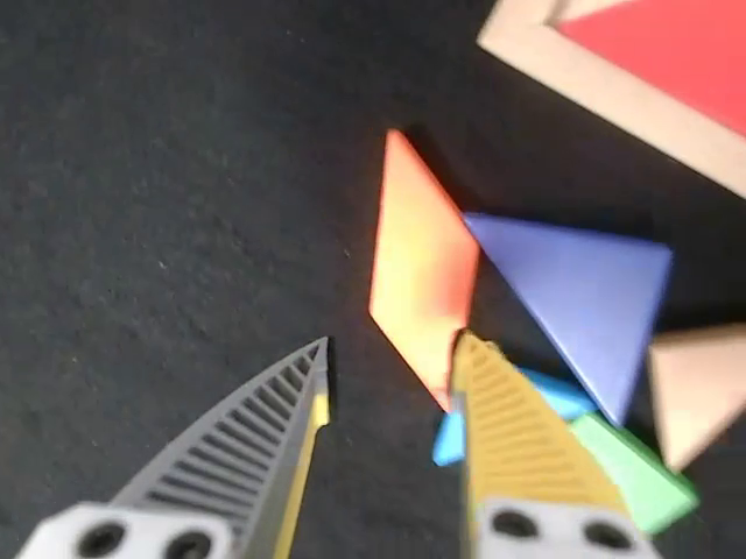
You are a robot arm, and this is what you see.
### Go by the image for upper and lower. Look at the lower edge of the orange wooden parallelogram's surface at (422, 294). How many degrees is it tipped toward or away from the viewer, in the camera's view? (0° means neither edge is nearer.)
Away from the viewer by 19 degrees

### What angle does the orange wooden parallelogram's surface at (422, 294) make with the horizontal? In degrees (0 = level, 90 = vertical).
1 degree

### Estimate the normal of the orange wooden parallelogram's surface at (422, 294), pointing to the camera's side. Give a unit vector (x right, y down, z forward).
x=-0.18, y=0.30, z=-0.94

